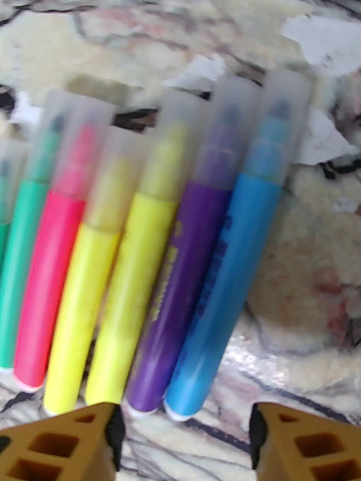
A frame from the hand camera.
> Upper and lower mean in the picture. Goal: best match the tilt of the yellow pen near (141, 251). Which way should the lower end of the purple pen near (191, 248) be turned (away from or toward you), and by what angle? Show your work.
Ends: lower (137, 416); upper (243, 78)
Axis, upper to lower (right, down, forward): (-0.29, 0.94, 0.18)
Other ends: lower (101, 407); upper (187, 93)
Other axis, upper to lower: (-0.28, 0.94, 0.20)
Result: turn it 1 deg away from me
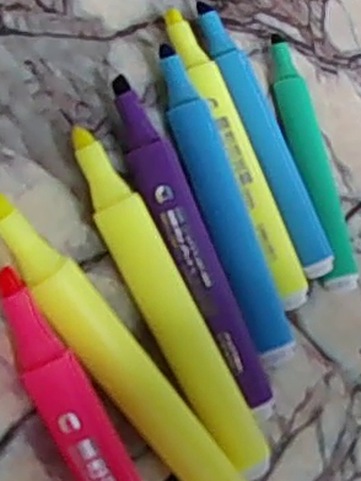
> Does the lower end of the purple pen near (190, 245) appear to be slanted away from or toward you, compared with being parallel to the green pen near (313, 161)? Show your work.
Ends: lower (266, 415); upper (115, 78)
Axis, upper to lower (right, down, forward): (0.41, 0.91, -0.02)
Other ends: lower (353, 286); upper (271, 38)
Other axis, upper to lower: (0.27, 0.93, -0.25)
Result: away from me
